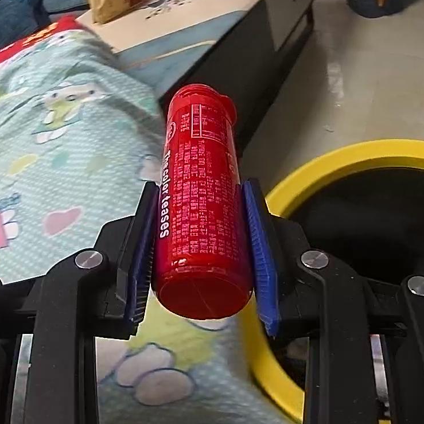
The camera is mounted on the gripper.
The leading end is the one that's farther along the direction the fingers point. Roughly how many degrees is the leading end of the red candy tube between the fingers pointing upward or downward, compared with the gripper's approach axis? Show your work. Ends: upper (200, 84); lower (203, 319)
Axis, lower to upper (right, down, forward): [-0.03, -0.77, 0.64]
Fingers: [-0.04, -0.52, 0.85]
Result: 19 degrees upward.
